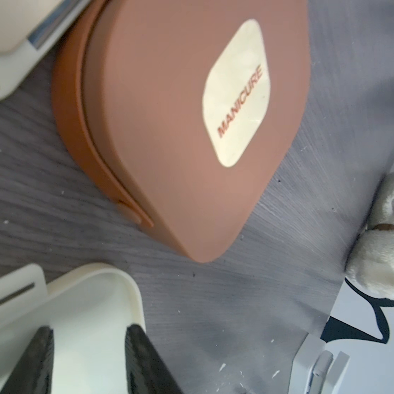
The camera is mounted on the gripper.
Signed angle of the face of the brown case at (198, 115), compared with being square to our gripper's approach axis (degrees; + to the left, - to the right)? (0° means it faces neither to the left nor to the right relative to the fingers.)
-32
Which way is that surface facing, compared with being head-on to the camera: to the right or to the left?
right
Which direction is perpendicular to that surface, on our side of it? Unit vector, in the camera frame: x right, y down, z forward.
[0.83, 0.22, -0.52]
